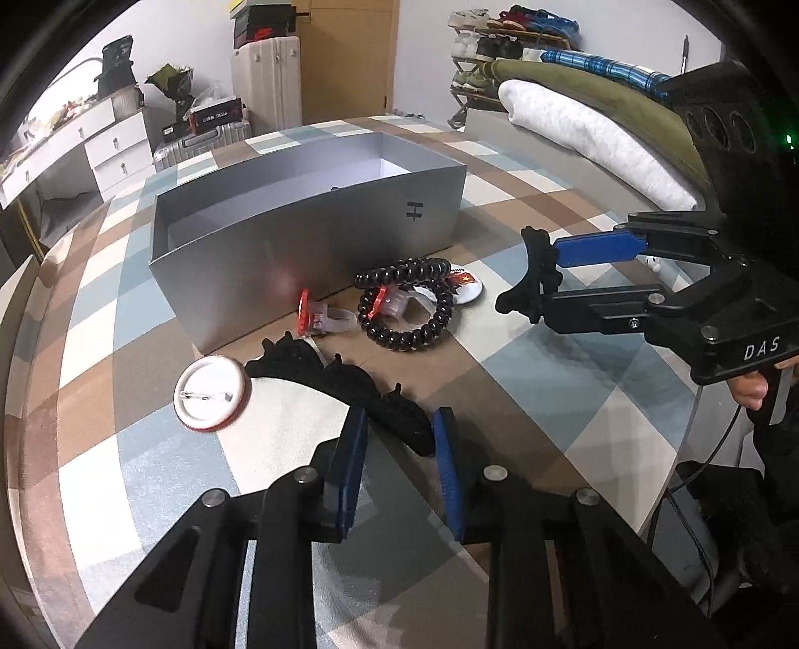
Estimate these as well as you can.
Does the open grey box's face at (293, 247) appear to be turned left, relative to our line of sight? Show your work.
Normal (right, down, forward): x=0.56, y=0.64, z=-0.52
Result: no
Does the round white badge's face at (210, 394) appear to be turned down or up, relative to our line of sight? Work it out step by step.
Normal (right, down, forward): x=0.05, y=-0.66, z=-0.75
Result: up
